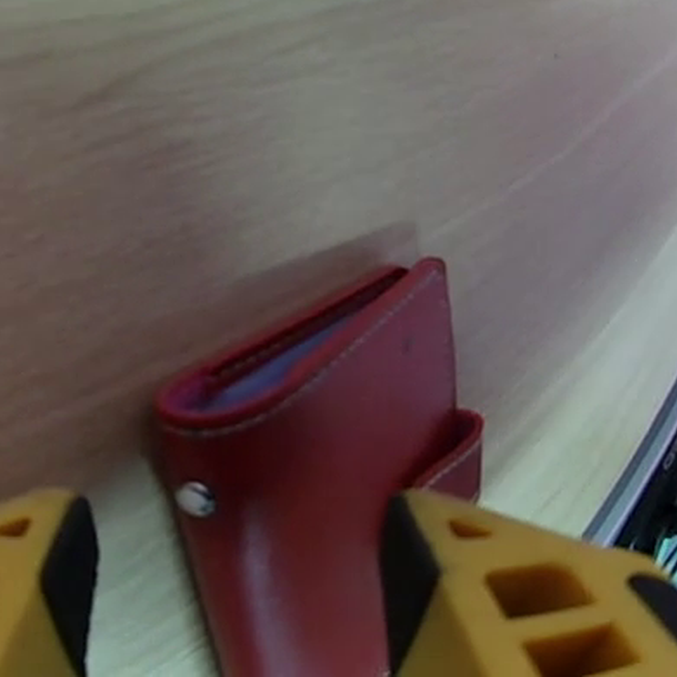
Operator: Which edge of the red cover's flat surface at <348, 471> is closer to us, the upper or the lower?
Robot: upper
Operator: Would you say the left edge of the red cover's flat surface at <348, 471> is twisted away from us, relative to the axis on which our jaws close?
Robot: no
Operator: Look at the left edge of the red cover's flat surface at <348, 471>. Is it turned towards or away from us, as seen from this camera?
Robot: towards
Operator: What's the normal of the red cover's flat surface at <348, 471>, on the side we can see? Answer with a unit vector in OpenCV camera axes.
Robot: (0.81, 0.14, -0.57)
